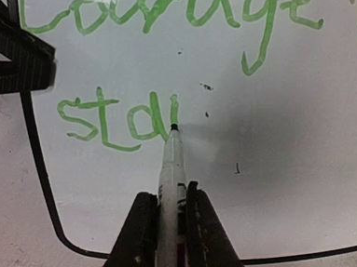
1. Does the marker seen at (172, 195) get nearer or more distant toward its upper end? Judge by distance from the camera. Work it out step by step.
Ends: upper (173, 124); lower (171, 266)
Axis, lower to upper (right, down, forward): x=-0.01, y=-0.41, z=0.91
Result: more distant
